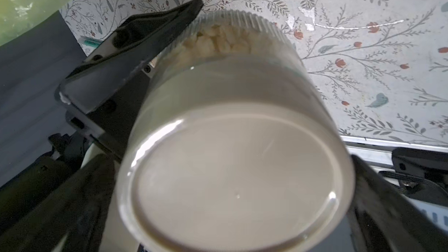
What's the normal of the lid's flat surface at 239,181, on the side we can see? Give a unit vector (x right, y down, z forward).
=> (0.00, 0.69, -0.72)
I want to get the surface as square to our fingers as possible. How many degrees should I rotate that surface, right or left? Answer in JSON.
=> {"turn": "left", "degrees": 1}
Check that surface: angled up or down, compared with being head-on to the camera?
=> down
